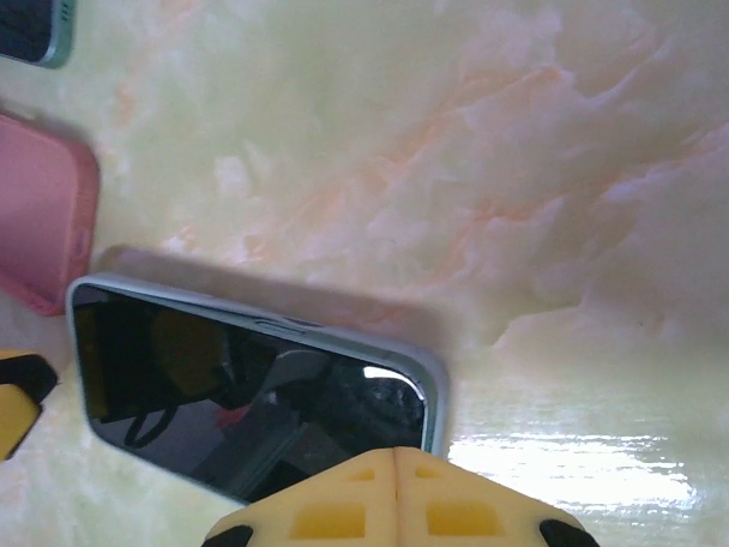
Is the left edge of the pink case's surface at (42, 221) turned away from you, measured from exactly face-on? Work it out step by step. Normal (right, down, forward): (-0.43, 0.11, -0.90)
Result: yep
